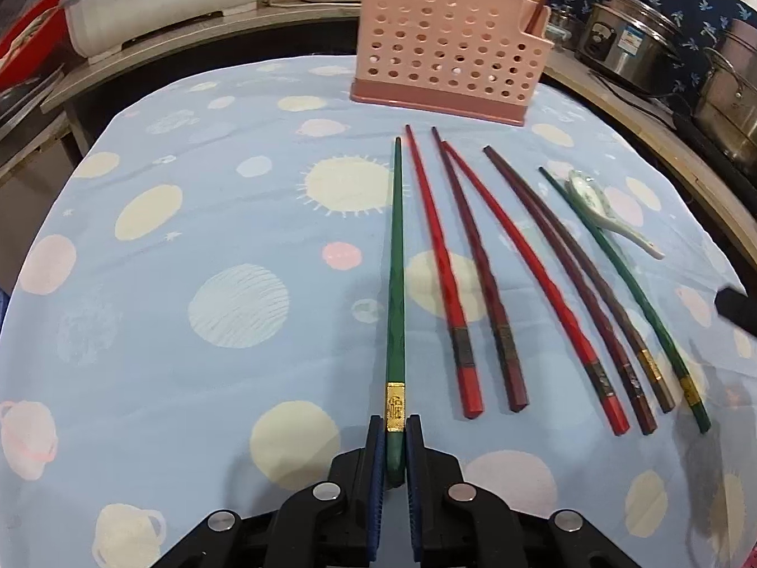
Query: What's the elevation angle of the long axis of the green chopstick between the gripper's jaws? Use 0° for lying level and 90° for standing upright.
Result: 2°.
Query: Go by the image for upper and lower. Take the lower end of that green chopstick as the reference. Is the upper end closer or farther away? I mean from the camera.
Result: Farther away.
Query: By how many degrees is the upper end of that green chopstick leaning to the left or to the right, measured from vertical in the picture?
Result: 1° right.
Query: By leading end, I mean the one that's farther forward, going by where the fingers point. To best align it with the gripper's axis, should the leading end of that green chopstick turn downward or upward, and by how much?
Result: Turn it 43° down.
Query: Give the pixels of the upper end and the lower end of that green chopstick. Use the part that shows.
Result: (x=398, y=137) and (x=394, y=486)
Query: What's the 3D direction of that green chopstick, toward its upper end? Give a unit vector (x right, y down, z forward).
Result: (0.04, -0.77, 0.64)
